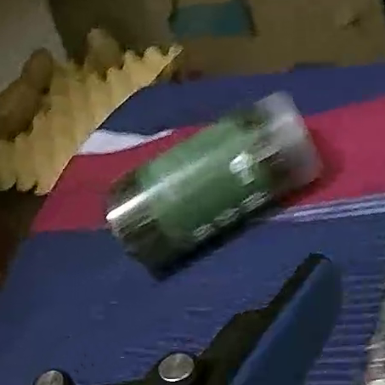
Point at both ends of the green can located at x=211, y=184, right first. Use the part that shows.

x=309, y=128 and x=117, y=243

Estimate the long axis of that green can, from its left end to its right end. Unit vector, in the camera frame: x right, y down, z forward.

(0.87, -0.49, -0.07)

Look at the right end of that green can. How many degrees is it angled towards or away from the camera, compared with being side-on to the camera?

Towards the camera by 2°.

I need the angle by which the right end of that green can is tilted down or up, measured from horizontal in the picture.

Up by 31°.

